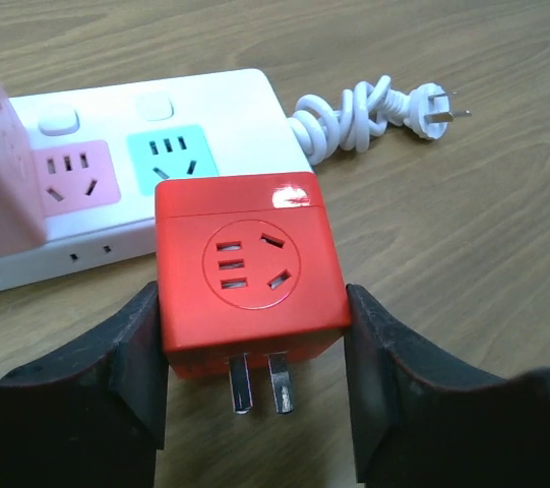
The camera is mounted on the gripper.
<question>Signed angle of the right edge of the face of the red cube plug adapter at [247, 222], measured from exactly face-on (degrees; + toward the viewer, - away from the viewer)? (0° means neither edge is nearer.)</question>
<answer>-7</answer>
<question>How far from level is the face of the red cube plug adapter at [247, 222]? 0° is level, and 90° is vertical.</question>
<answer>2°</answer>
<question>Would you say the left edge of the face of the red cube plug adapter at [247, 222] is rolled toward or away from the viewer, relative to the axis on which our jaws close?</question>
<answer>Toward</answer>
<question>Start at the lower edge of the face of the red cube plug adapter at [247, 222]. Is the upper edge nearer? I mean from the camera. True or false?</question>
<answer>False</answer>
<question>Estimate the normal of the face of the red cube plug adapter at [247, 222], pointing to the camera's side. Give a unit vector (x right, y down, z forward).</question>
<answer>[0.16, -0.43, -0.89]</answer>
